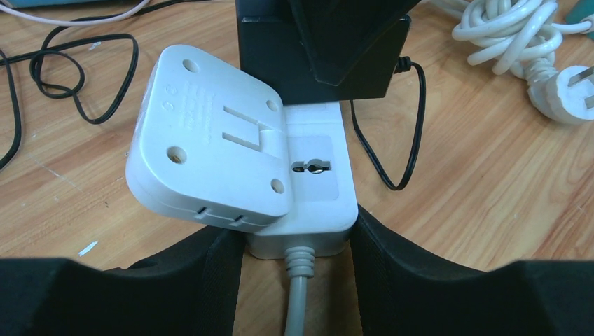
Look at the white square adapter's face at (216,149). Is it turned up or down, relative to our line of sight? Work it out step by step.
Normal (right, down, forward): x=0.62, y=-0.49, z=-0.62
Result: up

